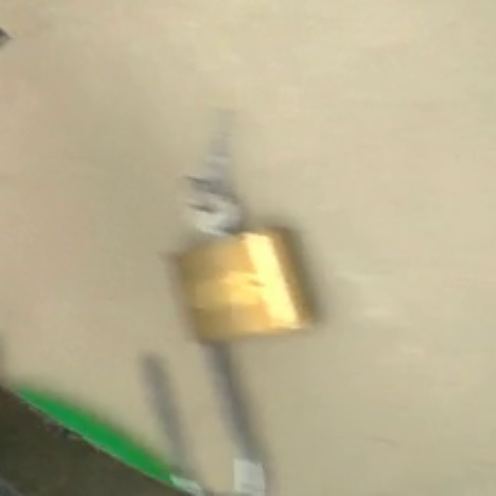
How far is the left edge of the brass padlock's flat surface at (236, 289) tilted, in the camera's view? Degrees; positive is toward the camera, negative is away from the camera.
-29

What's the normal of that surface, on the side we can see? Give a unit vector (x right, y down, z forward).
[-0.47, 0.06, -0.88]

